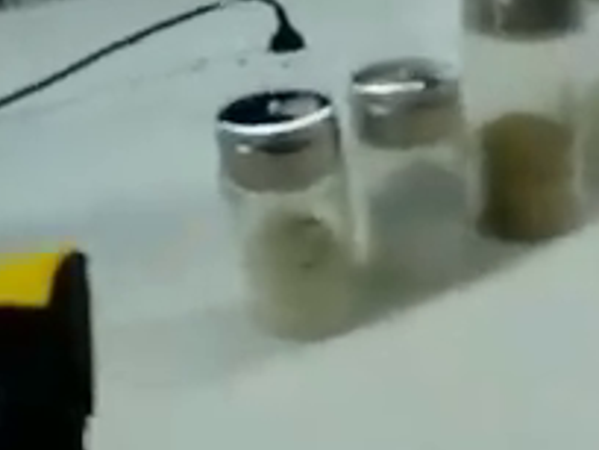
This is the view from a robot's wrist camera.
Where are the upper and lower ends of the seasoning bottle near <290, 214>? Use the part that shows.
<274, 91> and <311, 336>
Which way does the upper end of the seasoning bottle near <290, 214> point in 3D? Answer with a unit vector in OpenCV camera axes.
(-0.11, -0.85, -0.51)
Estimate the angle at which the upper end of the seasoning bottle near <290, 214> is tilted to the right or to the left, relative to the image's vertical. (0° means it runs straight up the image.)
9° left
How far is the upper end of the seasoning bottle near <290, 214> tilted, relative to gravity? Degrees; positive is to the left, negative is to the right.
-2
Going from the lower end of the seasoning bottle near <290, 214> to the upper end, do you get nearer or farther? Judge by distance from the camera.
Nearer
